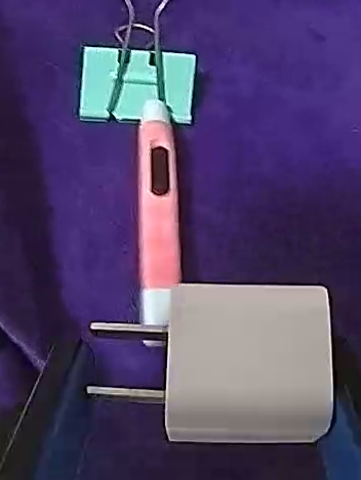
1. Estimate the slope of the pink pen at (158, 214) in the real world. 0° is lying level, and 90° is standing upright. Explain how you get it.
Ends: upper (157, 100); lower (159, 328)
Axis, lower to upper (right, down, forward): x=-0.03, y=-0.88, z=0.47
Up: x=0.12, y=-0.48, z=-0.87
Result: 1 degree.
